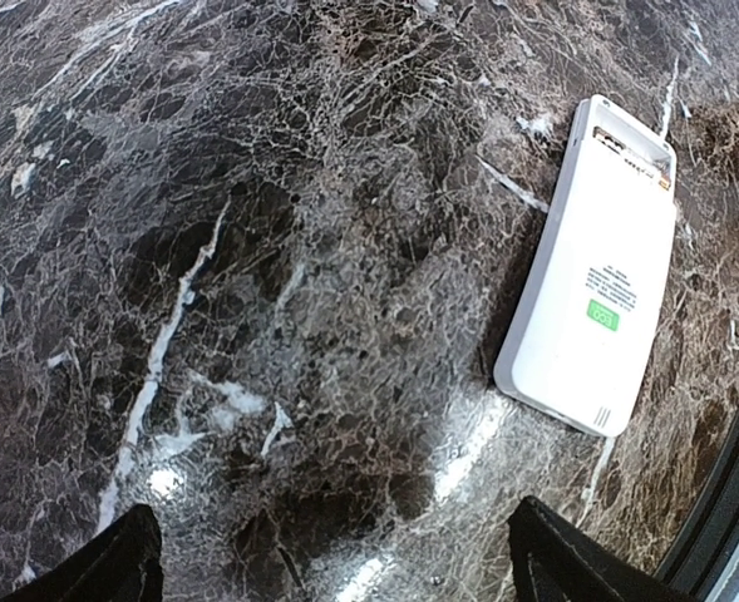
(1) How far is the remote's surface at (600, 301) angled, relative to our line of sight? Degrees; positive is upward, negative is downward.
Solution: 13
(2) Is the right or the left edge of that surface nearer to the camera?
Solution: left
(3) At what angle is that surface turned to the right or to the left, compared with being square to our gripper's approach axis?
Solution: right by 2 degrees
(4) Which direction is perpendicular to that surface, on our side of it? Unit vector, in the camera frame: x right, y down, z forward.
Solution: [0.11, -0.18, -0.98]
